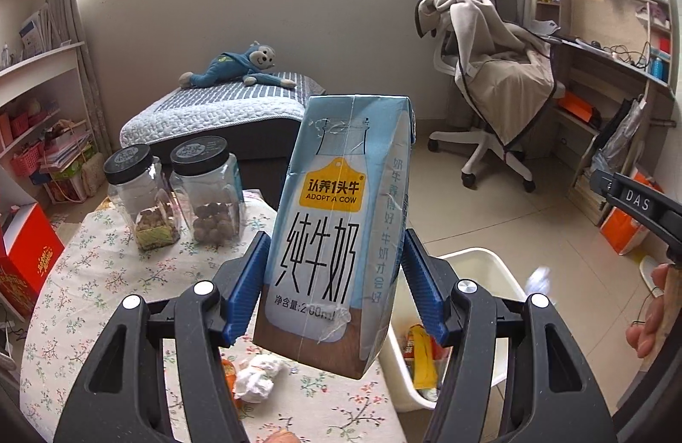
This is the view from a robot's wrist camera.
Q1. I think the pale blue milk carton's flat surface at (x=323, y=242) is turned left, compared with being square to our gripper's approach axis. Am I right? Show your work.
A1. Normal (right, down, forward): (-0.26, -0.16, -0.95)
Fingers: (-0.03, -0.44, 0.90)
Result: Yep.

